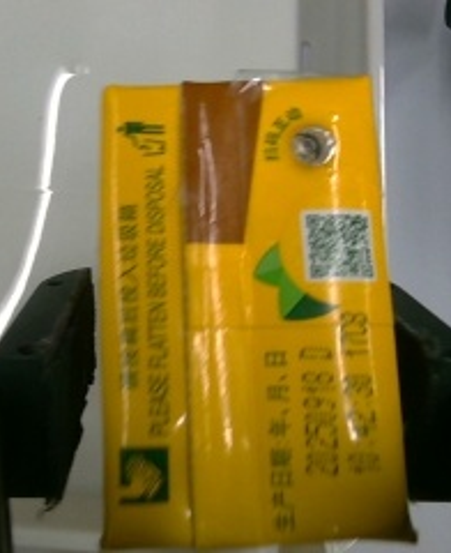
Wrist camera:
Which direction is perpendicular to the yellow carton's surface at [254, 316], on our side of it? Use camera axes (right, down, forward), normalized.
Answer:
[0.12, -0.15, -0.98]
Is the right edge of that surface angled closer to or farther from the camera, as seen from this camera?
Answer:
farther from the camera
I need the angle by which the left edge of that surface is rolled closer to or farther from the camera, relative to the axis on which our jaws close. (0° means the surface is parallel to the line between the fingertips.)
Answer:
1 deg closer to the camera
